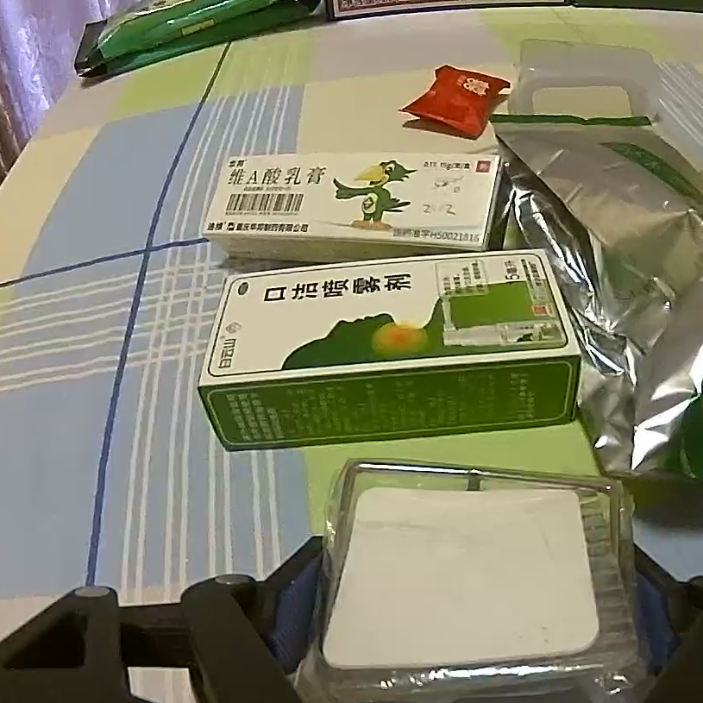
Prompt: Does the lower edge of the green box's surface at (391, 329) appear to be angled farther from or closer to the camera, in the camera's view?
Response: Closer to the camera

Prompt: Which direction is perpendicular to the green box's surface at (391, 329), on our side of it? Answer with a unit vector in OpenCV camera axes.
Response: [-0.13, -0.72, -0.69]

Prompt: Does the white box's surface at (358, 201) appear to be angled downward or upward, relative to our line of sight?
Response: Upward

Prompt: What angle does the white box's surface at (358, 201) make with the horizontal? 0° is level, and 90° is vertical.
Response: 31°

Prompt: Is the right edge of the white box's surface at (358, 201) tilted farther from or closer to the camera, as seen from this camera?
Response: Closer to the camera

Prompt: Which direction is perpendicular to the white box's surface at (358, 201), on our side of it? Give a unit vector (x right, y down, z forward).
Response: [-0.38, -0.26, -0.88]

